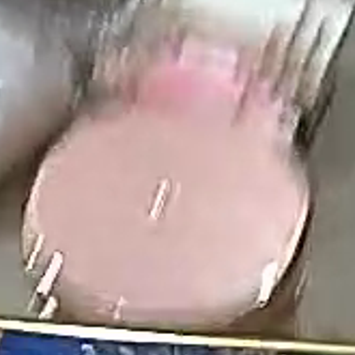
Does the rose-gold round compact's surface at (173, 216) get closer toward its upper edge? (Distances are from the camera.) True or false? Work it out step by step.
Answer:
Normal (right, down, forward): x=-0.02, y=-0.59, z=-0.81
Result: false
